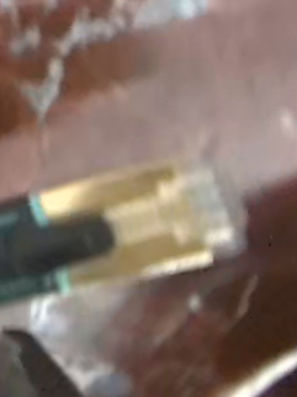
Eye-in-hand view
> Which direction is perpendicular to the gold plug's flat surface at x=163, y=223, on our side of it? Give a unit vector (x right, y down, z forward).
x=0.10, y=0.18, z=-0.98
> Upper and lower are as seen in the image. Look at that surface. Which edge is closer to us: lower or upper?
Upper.
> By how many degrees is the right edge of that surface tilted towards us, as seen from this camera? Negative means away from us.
-7
